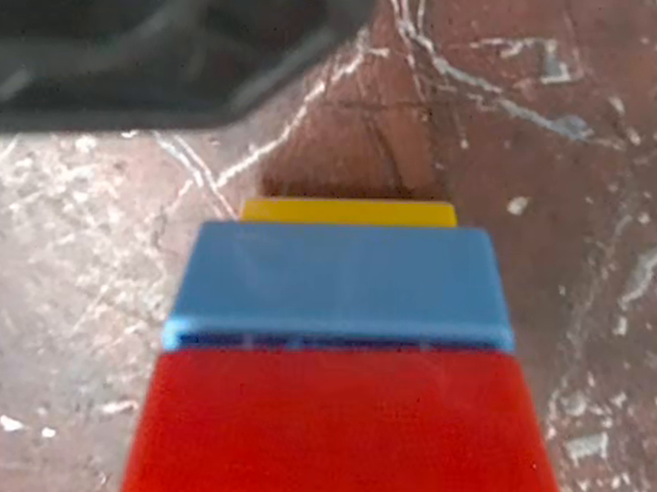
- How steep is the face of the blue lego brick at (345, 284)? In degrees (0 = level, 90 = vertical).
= 88°
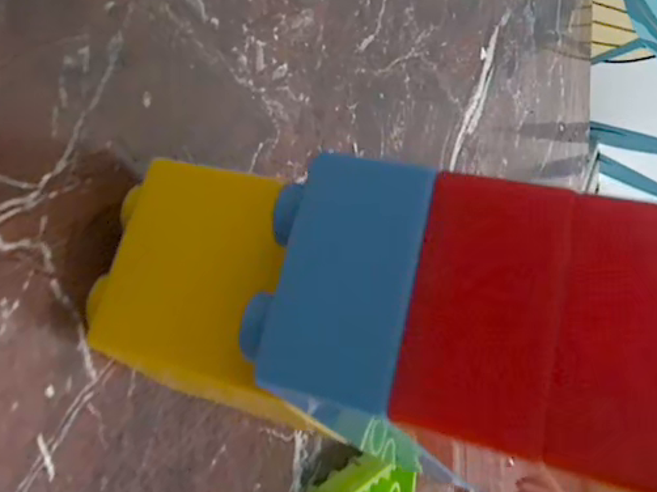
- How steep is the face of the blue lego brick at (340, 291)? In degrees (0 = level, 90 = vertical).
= 87°
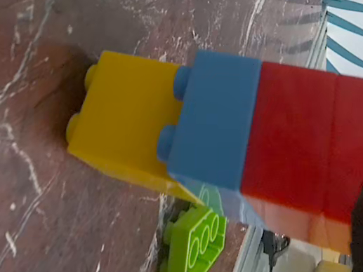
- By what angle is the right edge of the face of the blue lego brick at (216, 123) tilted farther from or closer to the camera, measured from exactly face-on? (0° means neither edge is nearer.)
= closer by 12°
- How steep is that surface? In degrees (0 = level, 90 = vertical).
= 88°
